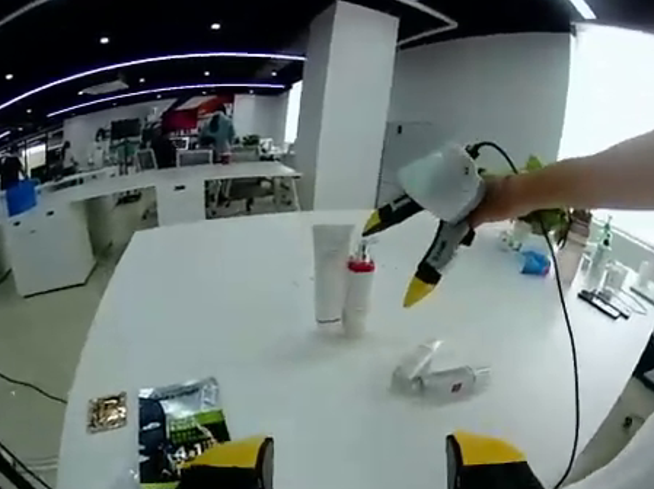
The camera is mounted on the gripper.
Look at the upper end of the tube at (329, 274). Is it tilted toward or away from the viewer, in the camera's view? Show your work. Ends: upper (331, 224); lower (328, 325)
Axis, lower to upper (right, down, forward): (0.03, -0.96, -0.26)
Result: toward
